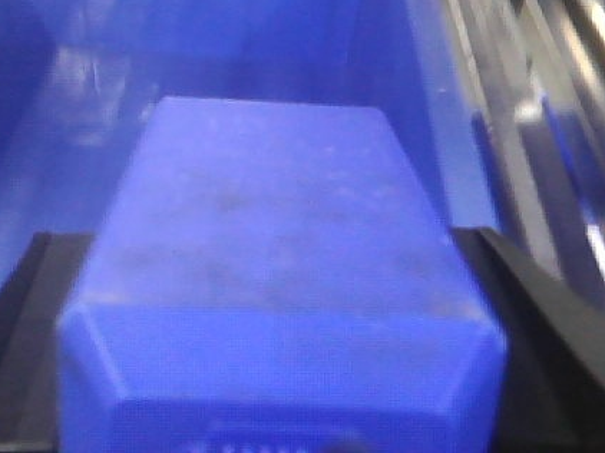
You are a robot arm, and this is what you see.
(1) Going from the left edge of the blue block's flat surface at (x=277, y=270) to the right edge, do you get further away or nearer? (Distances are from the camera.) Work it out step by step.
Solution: Normal (right, down, forward): x=0.10, y=-0.86, z=-0.51
Result: further away
